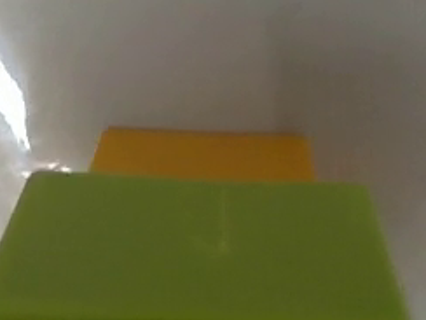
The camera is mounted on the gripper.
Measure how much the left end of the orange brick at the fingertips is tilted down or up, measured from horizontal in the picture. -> Up by 3 degrees.
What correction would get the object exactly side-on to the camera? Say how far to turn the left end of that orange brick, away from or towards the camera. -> Turn it towards the camera by 2 degrees.
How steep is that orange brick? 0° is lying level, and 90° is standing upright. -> 2 degrees.
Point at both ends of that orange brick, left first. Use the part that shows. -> (92, 149) and (314, 161)
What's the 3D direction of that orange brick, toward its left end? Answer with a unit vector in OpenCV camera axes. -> (-1.00, -0.05, 0.02)
